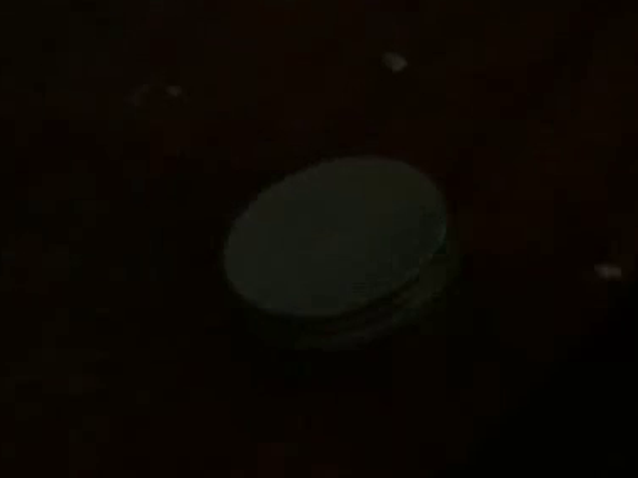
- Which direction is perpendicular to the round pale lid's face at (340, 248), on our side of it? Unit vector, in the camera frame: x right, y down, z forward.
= (-0.25, -0.64, -0.73)
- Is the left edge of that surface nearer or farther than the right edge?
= Farther.
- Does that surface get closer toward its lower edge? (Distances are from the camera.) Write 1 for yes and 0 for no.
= 1
